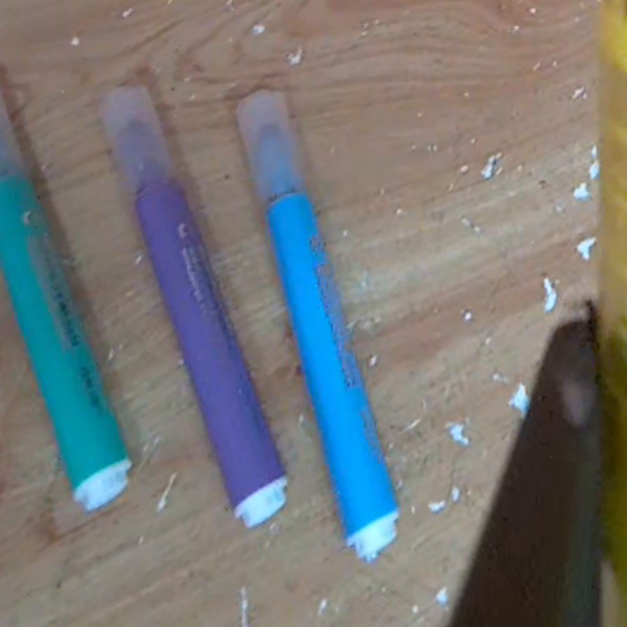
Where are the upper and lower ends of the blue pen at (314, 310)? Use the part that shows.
(258, 92) and (378, 555)
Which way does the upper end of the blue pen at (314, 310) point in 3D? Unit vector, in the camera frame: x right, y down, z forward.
x=-0.33, y=-0.93, z=0.19
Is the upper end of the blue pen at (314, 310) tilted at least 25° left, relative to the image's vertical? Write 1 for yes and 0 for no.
0
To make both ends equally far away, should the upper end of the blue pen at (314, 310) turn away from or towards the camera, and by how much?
turn it towards the camera by 11°
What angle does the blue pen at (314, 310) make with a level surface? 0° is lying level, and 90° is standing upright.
0°
